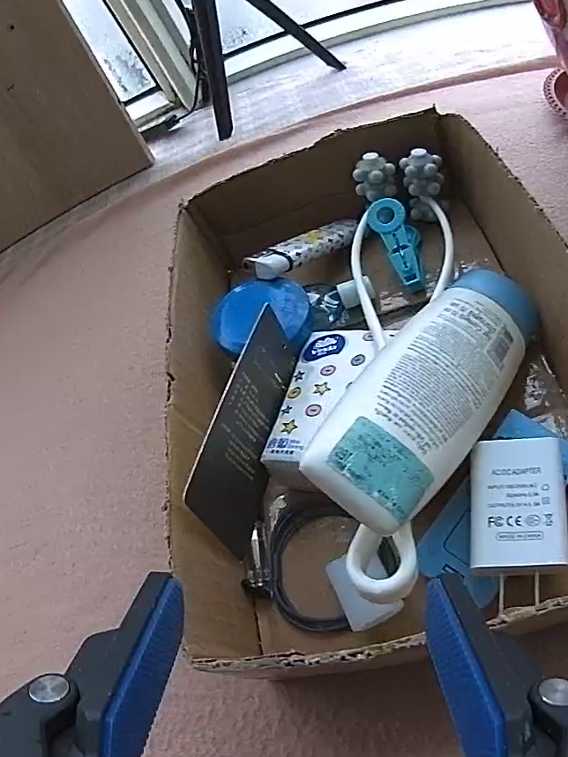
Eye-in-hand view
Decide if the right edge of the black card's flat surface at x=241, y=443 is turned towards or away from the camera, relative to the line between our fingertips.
Away from the camera
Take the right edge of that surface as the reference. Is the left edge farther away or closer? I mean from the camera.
Closer
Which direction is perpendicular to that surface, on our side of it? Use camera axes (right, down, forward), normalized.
[0.82, 0.00, -0.57]
